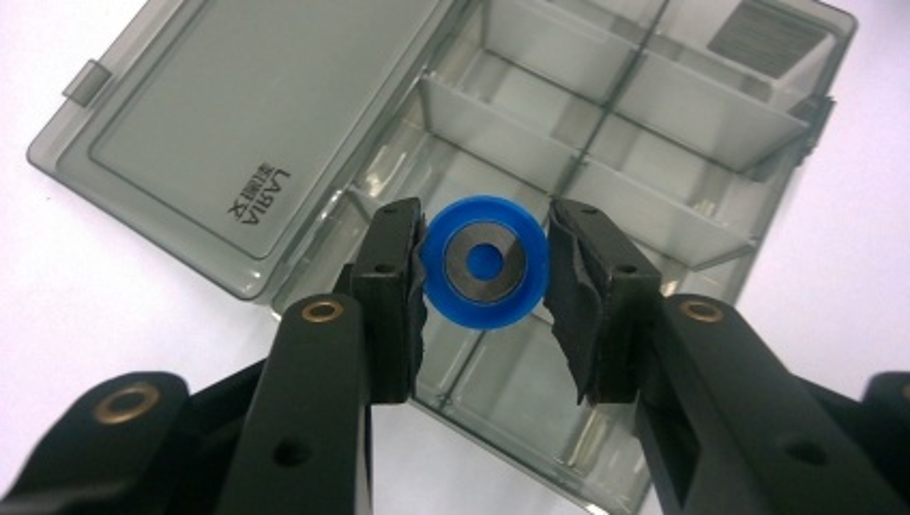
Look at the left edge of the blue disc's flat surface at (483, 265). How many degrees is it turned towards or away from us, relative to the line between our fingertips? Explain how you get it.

Normal (right, down, forward): (-0.05, 0.02, -1.00)
Line between the fingertips: (1.00, 0.00, 0.00)
Result: 3° away

